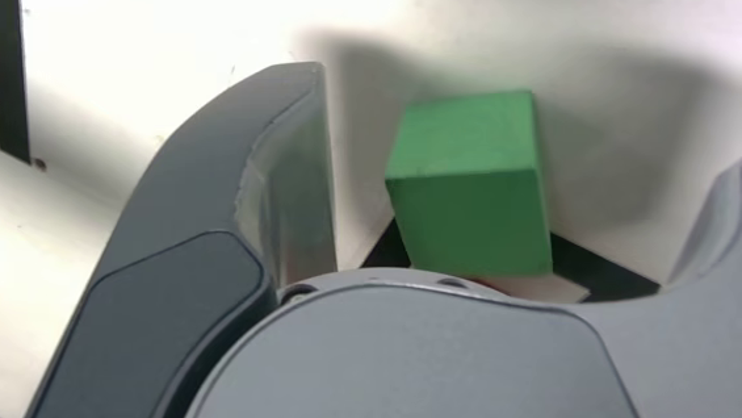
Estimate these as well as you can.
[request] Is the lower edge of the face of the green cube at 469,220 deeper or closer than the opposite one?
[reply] Deeper
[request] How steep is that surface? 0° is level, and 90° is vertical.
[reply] 1 degree
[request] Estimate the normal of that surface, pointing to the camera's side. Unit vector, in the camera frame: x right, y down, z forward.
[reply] [-0.20, 0.67, -0.72]
